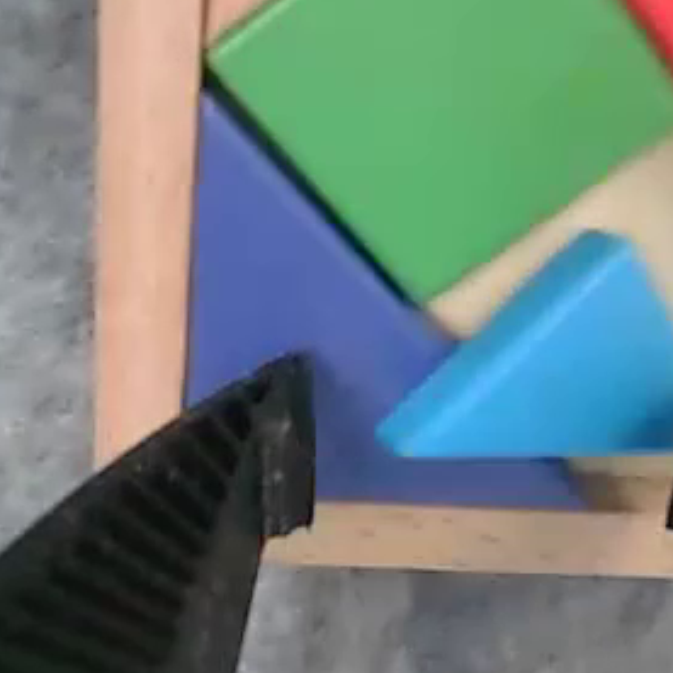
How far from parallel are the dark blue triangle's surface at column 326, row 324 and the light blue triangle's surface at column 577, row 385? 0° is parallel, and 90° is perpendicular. 14 degrees
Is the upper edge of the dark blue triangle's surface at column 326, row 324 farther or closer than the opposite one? Closer
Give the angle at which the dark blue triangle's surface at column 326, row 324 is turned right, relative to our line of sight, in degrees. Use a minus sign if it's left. 0
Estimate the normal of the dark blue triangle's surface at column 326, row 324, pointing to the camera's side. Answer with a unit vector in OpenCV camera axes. (0.01, 0.50, -0.87)
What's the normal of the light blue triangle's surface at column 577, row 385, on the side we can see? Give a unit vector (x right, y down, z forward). (0.24, 0.48, -0.84)
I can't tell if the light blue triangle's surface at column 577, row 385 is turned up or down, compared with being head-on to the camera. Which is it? Down
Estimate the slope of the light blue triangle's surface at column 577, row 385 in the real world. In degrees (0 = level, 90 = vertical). 12 degrees
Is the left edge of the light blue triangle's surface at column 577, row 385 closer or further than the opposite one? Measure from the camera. Closer
